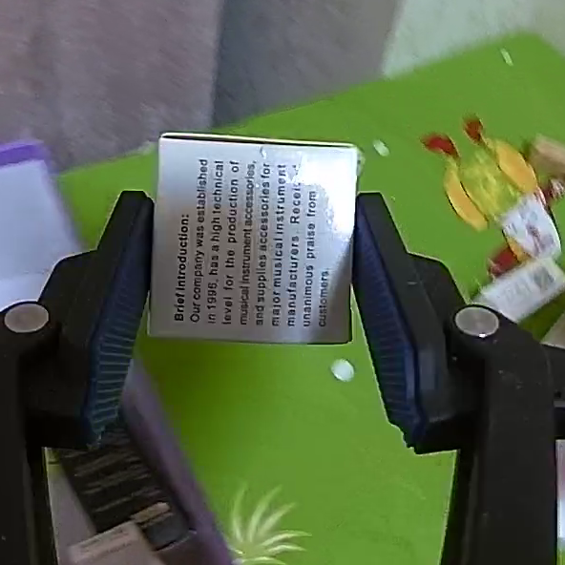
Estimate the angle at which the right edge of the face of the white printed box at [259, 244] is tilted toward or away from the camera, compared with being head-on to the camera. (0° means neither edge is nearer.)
1° away from the camera

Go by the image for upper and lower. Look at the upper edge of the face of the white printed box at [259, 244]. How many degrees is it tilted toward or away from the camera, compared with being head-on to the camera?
7° toward the camera

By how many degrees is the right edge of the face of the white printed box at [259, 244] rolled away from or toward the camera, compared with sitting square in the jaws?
1° toward the camera

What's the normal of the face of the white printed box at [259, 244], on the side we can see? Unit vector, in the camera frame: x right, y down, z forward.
(0.06, 0.18, -0.98)

